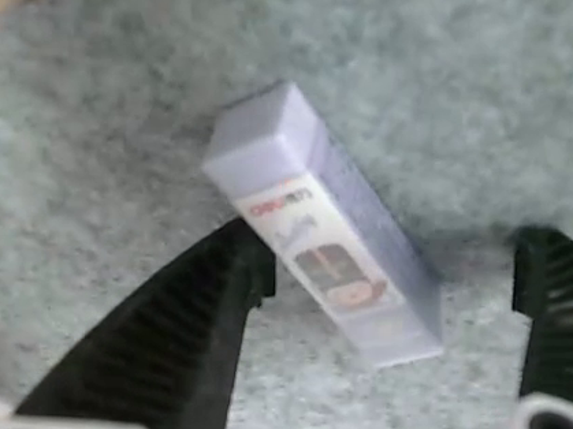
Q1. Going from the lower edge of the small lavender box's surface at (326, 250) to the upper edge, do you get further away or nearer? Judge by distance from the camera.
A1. nearer

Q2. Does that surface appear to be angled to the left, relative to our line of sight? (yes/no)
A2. yes

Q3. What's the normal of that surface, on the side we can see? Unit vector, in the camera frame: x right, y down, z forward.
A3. (-0.19, 0.70, -0.69)

